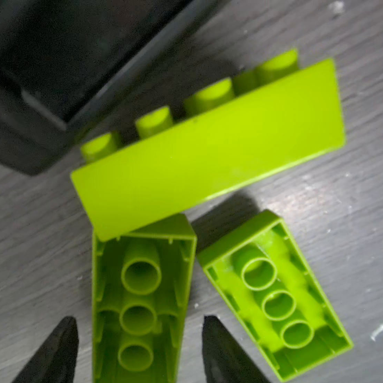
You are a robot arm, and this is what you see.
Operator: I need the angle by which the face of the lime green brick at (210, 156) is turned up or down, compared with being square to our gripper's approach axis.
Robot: 9° up
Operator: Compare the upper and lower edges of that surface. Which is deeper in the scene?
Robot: lower
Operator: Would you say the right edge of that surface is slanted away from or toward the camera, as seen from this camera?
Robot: away
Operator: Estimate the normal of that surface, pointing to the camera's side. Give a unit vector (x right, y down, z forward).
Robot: [0.21, 0.28, -0.94]
